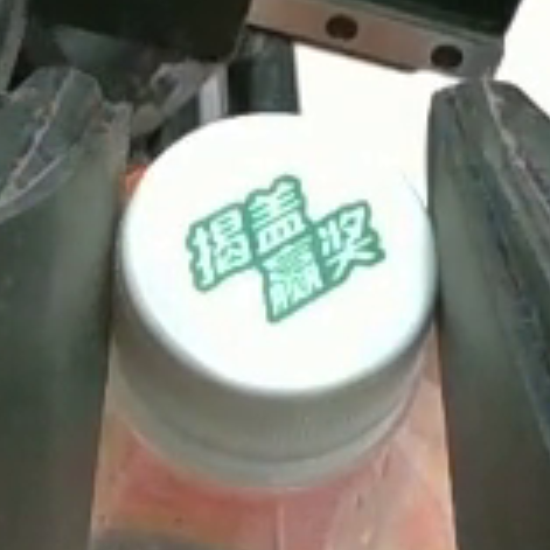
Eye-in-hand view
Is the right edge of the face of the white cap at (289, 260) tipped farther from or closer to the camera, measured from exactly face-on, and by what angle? 5 degrees farther
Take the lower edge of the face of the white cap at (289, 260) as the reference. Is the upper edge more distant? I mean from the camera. yep
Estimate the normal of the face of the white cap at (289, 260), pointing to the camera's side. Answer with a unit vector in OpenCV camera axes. (0.07, -0.36, -0.93)
